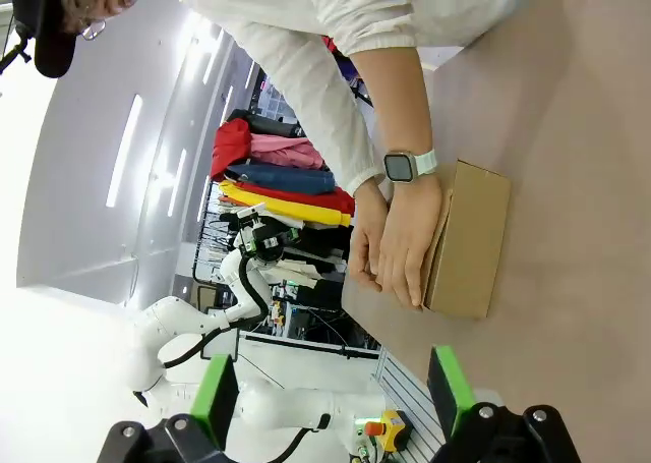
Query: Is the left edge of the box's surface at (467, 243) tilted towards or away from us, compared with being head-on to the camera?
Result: Towards us.
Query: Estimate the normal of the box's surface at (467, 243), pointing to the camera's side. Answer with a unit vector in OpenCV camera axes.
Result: x=0.19, y=0.04, z=-0.98
